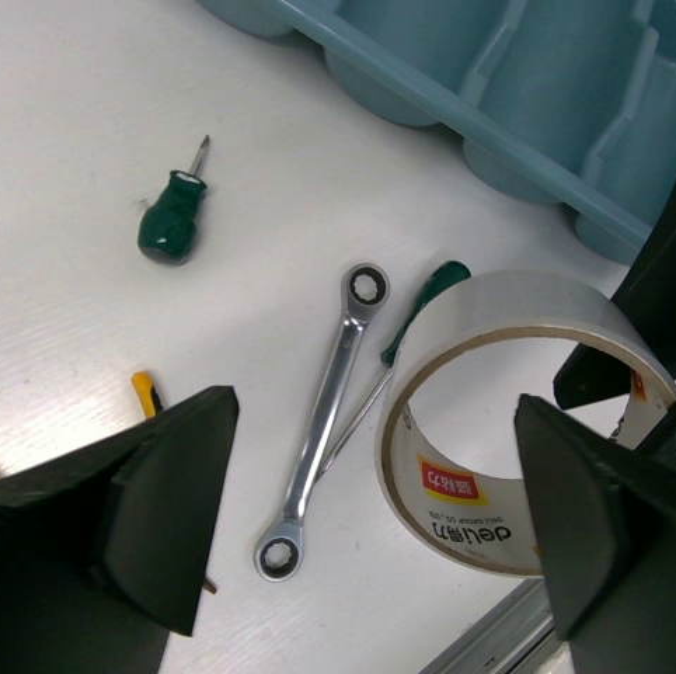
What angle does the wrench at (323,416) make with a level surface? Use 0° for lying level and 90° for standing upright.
0°

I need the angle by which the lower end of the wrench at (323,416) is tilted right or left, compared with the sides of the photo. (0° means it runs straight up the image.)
left by 18°

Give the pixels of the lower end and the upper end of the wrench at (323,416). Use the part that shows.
(271,581) and (372,265)

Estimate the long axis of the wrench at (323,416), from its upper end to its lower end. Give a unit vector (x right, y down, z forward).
(-0.30, 0.94, -0.18)

